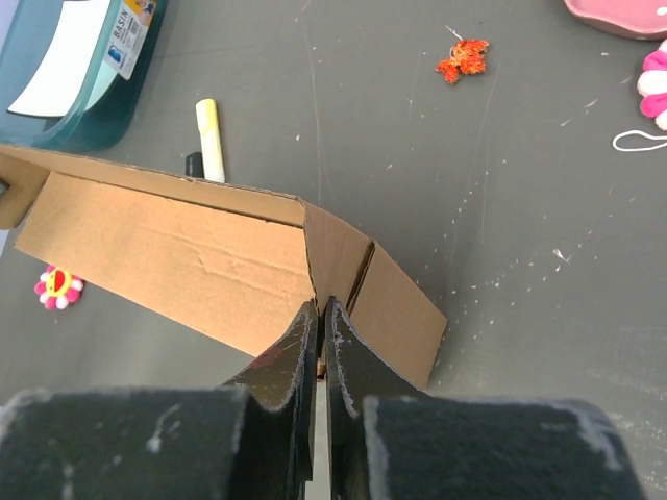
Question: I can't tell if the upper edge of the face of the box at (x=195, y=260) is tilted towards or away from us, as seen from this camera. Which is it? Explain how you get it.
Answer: Normal (right, down, forward): x=-0.40, y=-0.31, z=-0.86
Result: Away.

